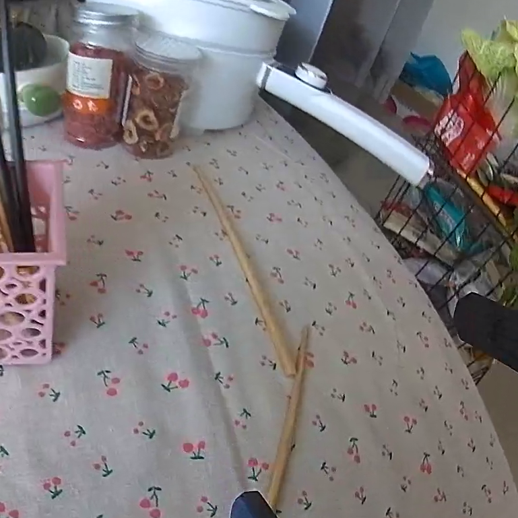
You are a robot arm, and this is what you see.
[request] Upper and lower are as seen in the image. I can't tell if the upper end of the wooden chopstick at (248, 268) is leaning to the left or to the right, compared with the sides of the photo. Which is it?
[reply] left
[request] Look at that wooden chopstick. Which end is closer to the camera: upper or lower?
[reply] lower
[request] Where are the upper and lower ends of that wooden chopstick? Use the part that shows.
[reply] (195, 163) and (291, 377)
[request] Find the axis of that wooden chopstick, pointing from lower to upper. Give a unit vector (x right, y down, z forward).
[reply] [-0.34, -0.74, 0.58]
